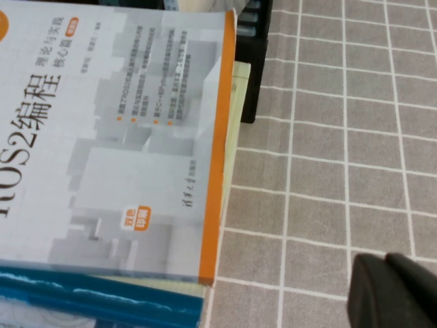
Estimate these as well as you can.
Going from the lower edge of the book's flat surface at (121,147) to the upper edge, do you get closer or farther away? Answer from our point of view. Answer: Farther away.
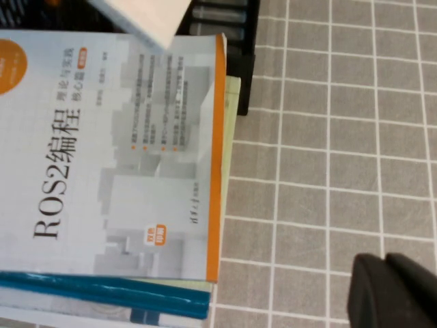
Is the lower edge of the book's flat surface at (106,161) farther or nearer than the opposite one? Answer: Nearer.
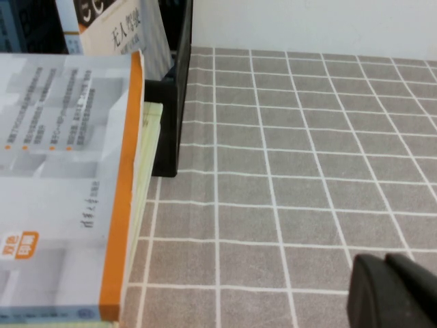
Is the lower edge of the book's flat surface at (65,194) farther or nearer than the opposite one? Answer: Nearer.
